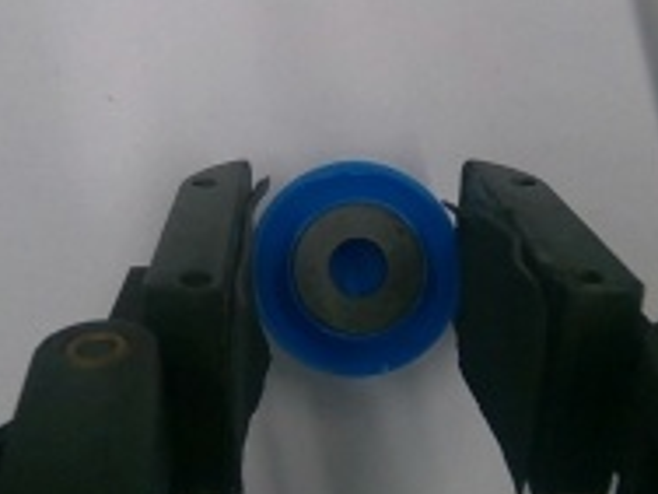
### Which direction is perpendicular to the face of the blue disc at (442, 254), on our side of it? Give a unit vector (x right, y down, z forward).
(-0.02, 0.07, -1.00)

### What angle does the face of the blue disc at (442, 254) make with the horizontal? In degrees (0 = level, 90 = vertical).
7°

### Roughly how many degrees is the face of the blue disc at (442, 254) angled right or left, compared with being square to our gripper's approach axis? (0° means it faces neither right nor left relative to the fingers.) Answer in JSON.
{"direction": "left", "degrees": 5}

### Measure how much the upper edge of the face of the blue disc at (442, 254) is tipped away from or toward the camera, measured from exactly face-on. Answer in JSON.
{"direction": "toward", "degrees": 5}

